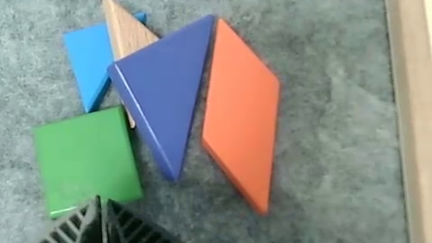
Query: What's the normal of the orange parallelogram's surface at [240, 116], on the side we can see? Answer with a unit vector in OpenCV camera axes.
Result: x=0.09, y=-0.30, z=-0.95
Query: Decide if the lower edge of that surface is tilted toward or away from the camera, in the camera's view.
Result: toward
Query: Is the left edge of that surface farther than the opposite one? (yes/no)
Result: no
